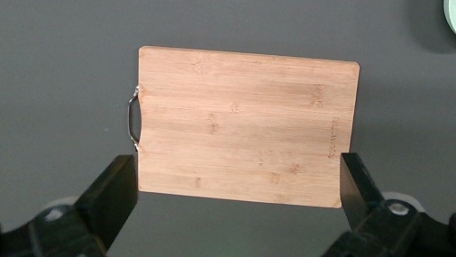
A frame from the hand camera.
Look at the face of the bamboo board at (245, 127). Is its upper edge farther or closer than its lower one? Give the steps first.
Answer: Normal (right, down, forward): x=-0.13, y=0.39, z=-0.91
Result: Closer
